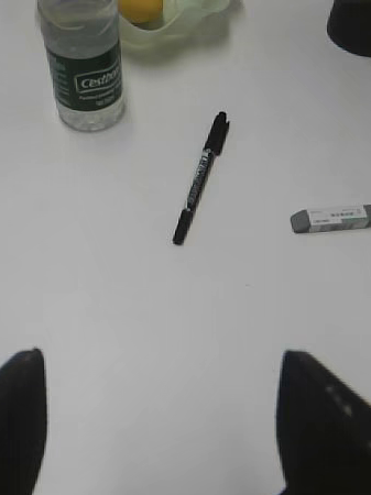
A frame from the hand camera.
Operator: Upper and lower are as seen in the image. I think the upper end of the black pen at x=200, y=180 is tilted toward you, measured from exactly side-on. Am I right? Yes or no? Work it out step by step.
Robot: Ends: upper x=226, y=113; lower x=175, y=244
Axis, lower to upper (right, down, forward): [0.29, -0.79, 0.53]
Result: no
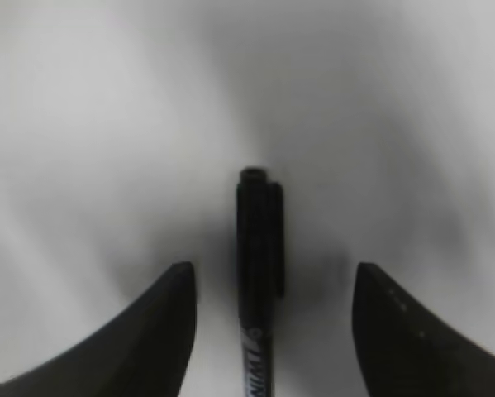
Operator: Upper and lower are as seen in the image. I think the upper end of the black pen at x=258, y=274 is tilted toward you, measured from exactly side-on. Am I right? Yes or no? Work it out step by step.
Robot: Ends: upper x=260, y=168; lower x=255, y=396
Axis, lower to upper (right, down, forward): [0.01, -0.93, -0.37]
Result: yes
